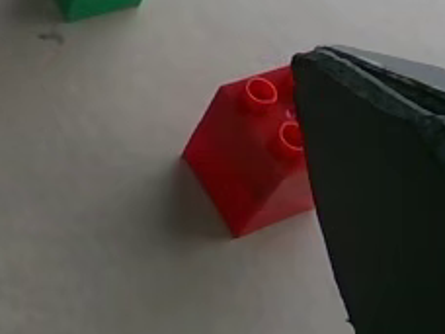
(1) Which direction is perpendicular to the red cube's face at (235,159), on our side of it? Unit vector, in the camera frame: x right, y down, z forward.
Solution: [-0.76, 0.28, -0.58]
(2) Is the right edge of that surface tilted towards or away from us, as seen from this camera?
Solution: Towards us.
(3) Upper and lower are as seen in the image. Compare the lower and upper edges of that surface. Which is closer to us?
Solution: The upper edge.
